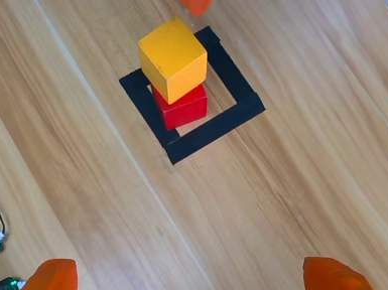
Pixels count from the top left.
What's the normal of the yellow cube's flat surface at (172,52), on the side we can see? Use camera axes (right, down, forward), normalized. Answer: x=-0.03, y=-0.37, z=-0.93
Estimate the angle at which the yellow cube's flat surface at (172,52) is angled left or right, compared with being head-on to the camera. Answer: 5° left.
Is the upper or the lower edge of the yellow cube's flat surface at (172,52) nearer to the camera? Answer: The lower edge.
